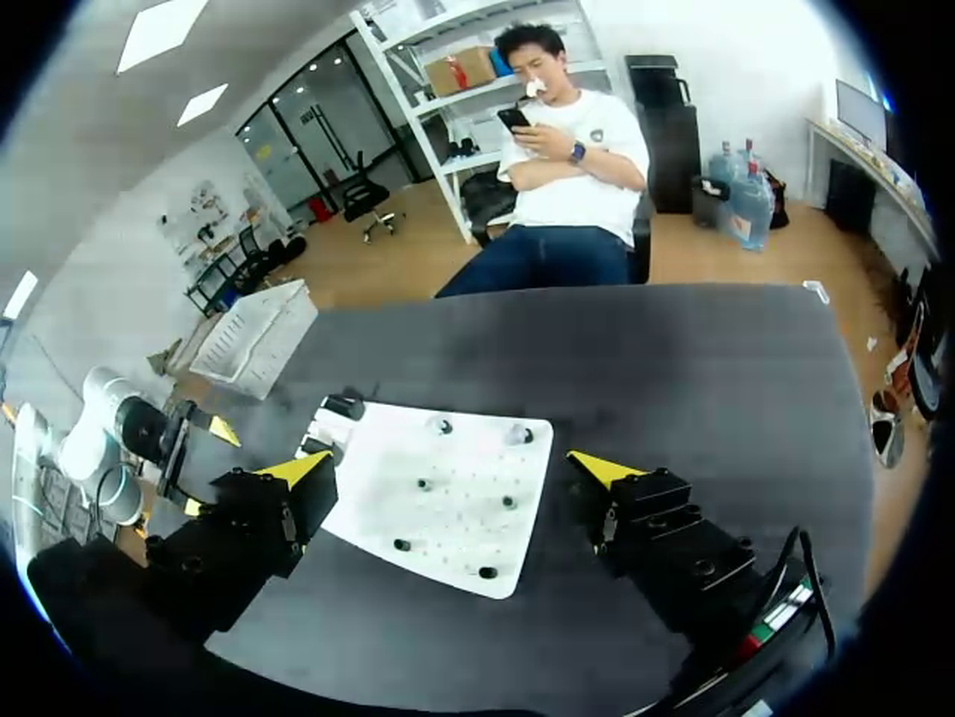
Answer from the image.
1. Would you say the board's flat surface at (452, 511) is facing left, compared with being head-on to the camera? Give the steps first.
Normal (right, down, forward): [-0.33, -0.61, -0.72]
Result: Yes.
